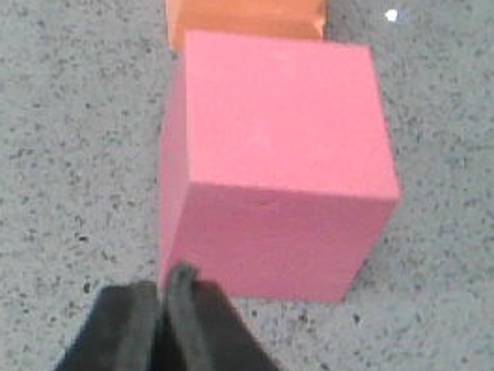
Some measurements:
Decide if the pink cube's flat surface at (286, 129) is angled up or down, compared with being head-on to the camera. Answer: Up
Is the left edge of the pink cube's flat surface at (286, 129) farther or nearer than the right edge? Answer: Nearer
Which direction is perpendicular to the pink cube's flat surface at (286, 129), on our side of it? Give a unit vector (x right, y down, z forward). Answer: x=0.20, y=-0.59, z=-0.78
